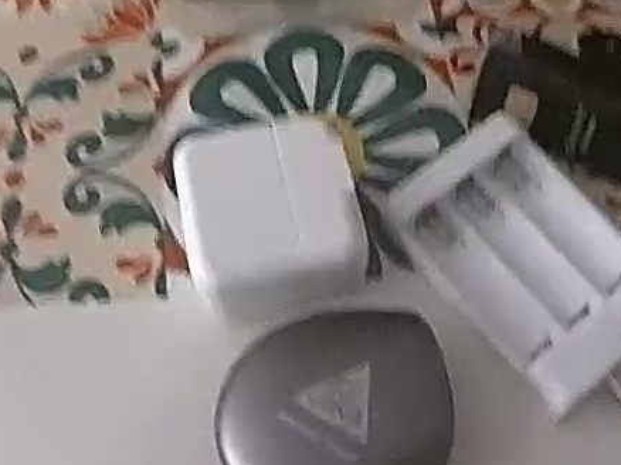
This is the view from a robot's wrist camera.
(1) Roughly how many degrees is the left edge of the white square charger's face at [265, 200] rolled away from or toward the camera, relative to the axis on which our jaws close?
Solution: away from the camera by 4 deg
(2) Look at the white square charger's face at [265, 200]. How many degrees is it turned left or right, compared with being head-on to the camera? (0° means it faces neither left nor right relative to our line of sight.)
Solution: left by 6 deg
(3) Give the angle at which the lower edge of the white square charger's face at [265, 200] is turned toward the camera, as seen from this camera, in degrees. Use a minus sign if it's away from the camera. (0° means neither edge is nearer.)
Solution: 26
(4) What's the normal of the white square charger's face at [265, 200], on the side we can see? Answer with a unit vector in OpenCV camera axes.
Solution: [-0.04, -0.41, -0.91]
